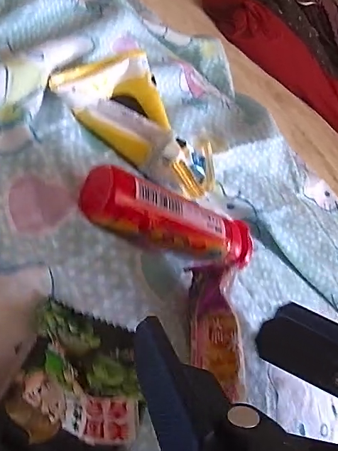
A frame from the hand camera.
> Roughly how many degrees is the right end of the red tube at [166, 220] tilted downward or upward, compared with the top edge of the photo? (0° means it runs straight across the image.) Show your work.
Ends: right [250, 255]; left [80, 186]
Result: 22° downward
